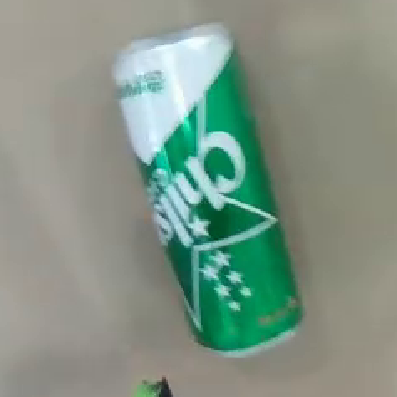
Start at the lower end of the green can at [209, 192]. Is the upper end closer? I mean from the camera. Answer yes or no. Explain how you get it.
Ends: upper [165, 32]; lower [259, 350]
Axis, lower to upper (right, down, forward): x=-0.28, y=-0.93, z=-0.25
Result: Yes
